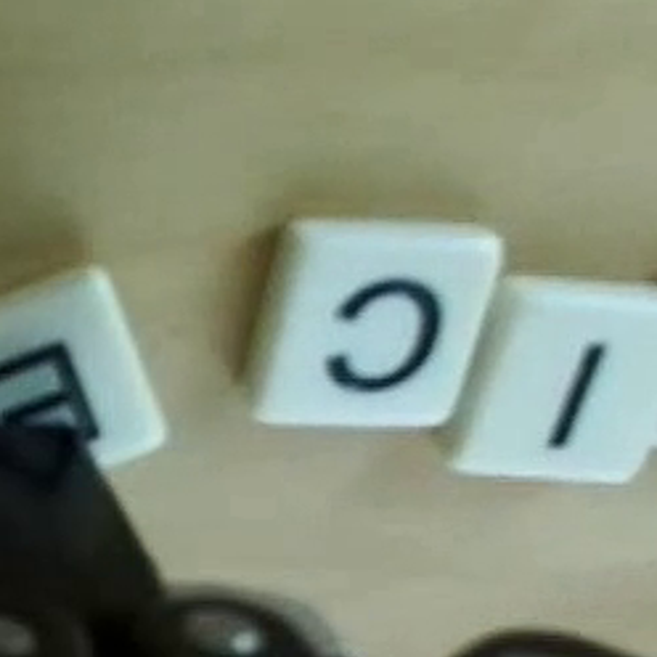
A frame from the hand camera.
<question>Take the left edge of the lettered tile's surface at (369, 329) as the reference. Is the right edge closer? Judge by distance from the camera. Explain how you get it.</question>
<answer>Normal (right, down, forward): (0.35, 0.49, -0.80)
Result: No</answer>
